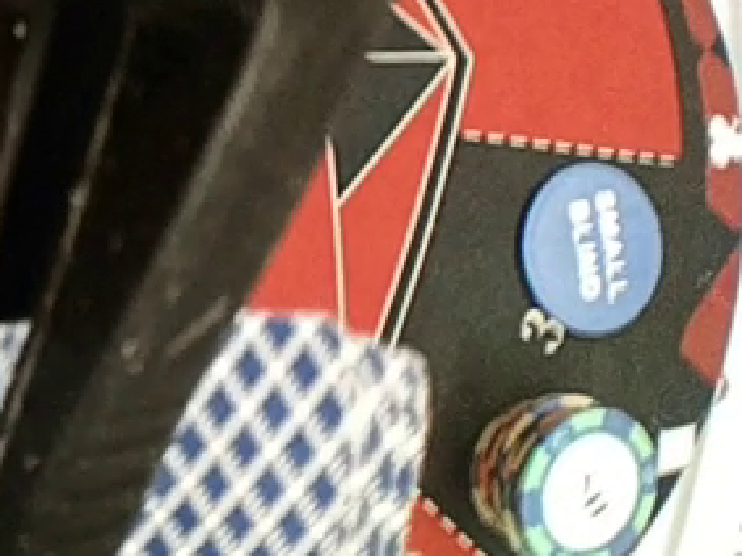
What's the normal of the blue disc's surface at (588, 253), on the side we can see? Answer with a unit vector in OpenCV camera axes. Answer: (0.23, -0.10, -0.97)
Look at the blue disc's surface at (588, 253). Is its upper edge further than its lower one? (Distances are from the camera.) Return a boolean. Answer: True
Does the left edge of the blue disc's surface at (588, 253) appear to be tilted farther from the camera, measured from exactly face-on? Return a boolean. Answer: False
